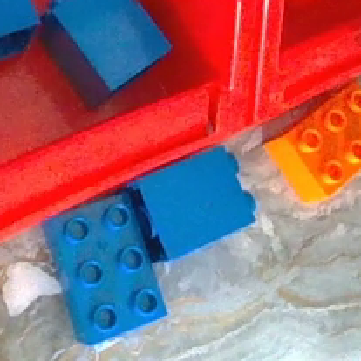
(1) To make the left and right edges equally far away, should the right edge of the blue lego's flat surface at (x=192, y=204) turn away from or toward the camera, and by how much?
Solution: turn it 22 degrees toward the camera
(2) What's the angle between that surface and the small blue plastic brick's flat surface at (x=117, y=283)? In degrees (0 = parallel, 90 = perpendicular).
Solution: 2 degrees
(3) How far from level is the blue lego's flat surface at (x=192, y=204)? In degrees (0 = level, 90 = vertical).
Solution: 2 degrees
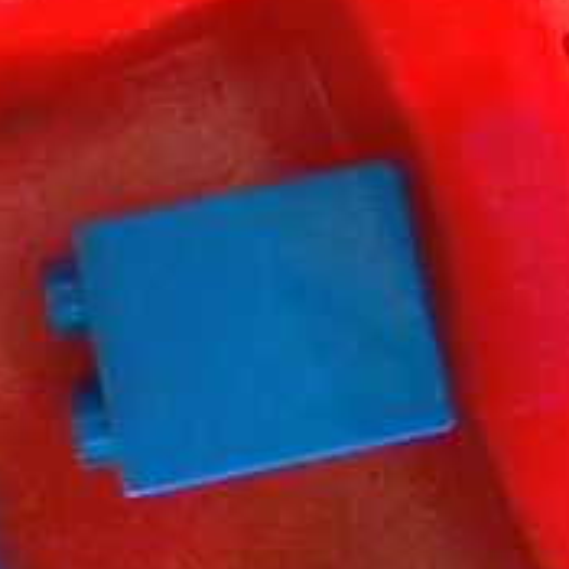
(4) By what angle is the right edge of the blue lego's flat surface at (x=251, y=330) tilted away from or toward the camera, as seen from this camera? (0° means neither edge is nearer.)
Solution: 6 degrees away
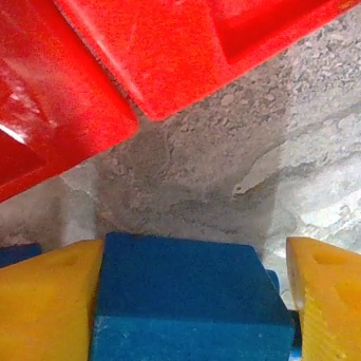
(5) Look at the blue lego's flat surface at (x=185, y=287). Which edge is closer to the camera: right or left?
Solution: left
